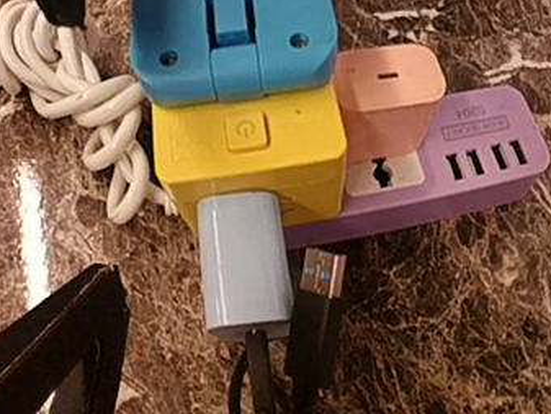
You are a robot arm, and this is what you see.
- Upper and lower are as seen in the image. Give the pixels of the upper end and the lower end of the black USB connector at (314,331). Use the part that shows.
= (326,251) and (302,410)
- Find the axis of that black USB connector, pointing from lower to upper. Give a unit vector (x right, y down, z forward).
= x=0.15, y=-0.98, z=-0.16
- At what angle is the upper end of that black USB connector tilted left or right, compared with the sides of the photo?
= 9° right
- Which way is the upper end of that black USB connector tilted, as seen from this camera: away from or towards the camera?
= towards the camera
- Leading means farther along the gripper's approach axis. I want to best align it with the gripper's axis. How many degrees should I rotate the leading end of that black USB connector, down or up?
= turn it 53° down
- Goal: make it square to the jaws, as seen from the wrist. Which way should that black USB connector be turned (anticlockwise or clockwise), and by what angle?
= turn it 11° anticlockwise
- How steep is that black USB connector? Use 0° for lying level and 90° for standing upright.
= 31°
